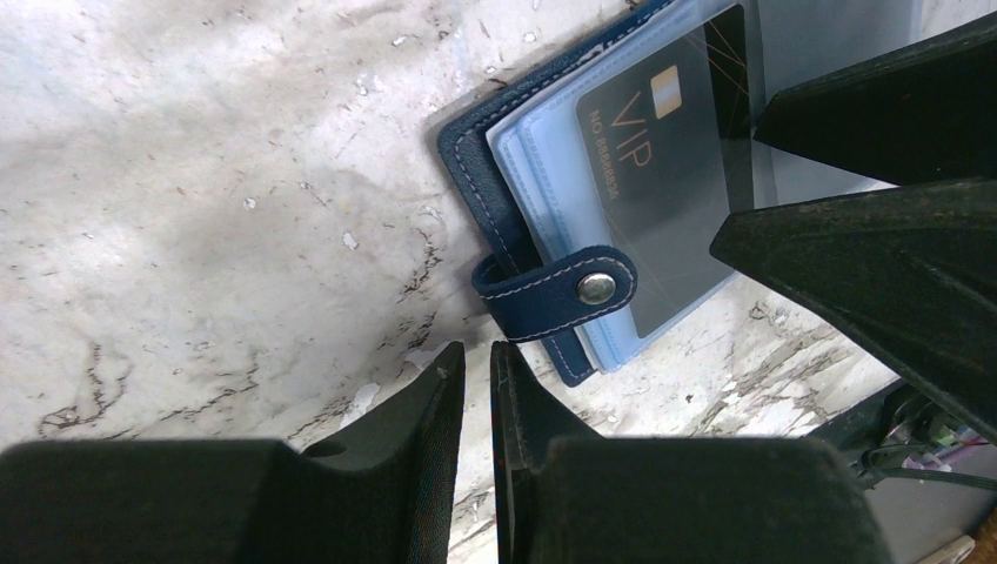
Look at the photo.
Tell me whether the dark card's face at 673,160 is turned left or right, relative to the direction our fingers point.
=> right
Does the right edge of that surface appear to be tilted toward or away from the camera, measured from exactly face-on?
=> away
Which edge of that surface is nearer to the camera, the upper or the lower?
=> upper
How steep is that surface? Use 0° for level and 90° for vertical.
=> 3 deg
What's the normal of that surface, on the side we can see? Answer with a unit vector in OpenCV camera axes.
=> x=0.44, y=0.43, z=-0.79
